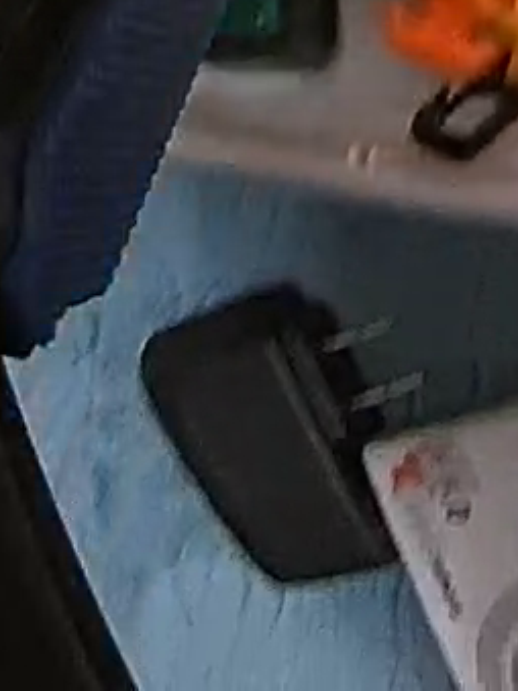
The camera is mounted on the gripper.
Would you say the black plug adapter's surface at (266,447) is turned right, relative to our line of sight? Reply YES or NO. NO
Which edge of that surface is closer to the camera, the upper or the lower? the upper edge
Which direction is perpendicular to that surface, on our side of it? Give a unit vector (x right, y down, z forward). (-0.39, 0.13, -0.91)
